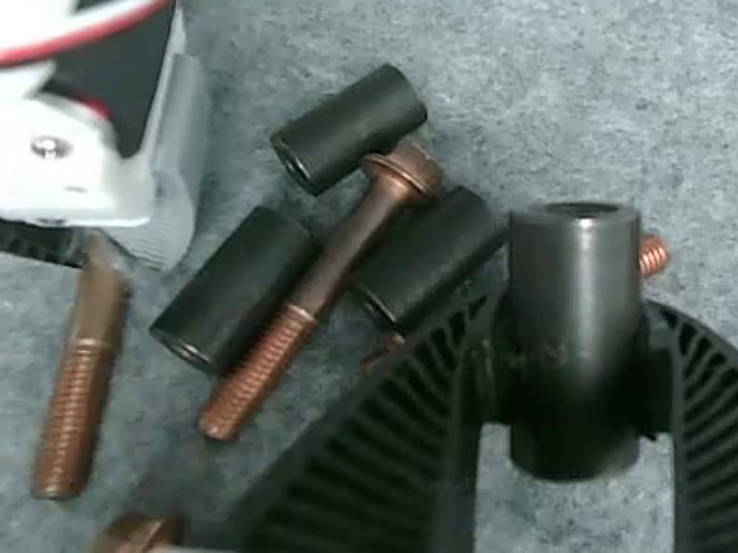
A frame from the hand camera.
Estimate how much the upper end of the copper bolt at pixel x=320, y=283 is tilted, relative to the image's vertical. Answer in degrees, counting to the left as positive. -35
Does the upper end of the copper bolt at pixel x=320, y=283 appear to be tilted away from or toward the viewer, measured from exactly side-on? away
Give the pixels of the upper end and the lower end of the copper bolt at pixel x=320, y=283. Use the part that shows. x=415, y=146 and x=213, y=439
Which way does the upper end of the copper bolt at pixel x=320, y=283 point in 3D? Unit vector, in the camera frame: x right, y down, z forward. x=0.52, y=-0.83, z=0.18
